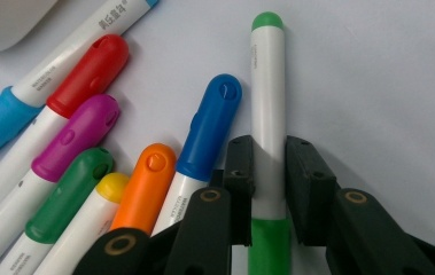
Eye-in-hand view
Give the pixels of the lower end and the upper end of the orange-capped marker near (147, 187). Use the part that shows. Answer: (128, 235) and (163, 144)
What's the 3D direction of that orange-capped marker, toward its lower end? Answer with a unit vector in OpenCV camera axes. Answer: x=-0.34, y=0.94, z=-0.07
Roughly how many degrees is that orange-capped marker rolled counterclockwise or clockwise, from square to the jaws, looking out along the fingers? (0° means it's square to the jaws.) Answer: 21° clockwise
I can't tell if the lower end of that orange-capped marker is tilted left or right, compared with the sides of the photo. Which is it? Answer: left
